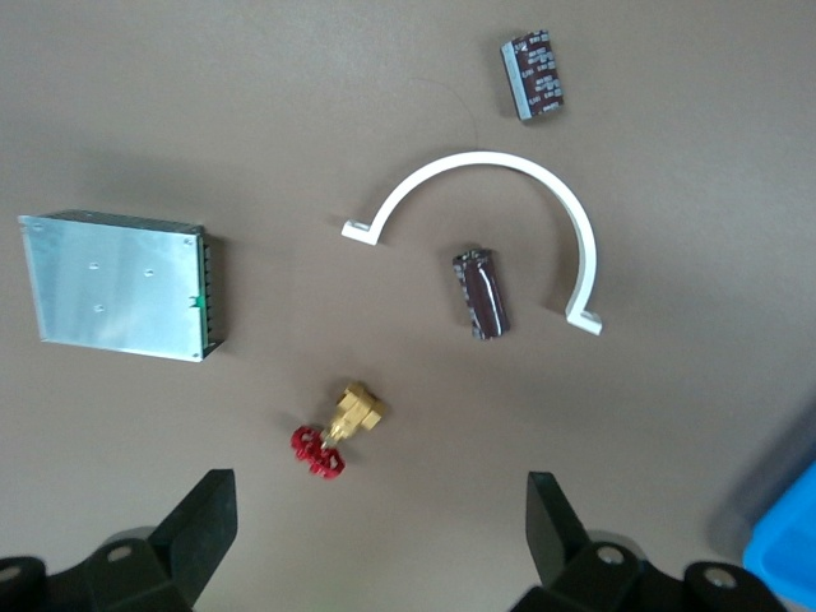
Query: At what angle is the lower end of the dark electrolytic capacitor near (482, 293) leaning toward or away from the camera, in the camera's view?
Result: Away from the camera by 15°
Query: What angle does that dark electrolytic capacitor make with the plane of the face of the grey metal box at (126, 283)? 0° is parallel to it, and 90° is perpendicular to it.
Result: 3°
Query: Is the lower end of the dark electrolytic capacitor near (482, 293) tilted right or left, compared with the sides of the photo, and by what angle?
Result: Right by 15°
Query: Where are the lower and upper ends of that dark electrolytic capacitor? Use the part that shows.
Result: (494, 337) and (470, 249)
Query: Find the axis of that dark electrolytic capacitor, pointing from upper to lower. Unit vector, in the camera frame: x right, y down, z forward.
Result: [0.29, 0.93, 0.24]
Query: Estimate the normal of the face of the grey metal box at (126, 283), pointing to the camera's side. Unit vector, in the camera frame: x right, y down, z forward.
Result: [-0.08, 0.32, -0.95]
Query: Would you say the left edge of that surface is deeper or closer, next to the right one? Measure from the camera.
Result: Deeper
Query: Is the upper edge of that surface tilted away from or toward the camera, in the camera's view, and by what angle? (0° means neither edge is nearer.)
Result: Toward the camera by 20°
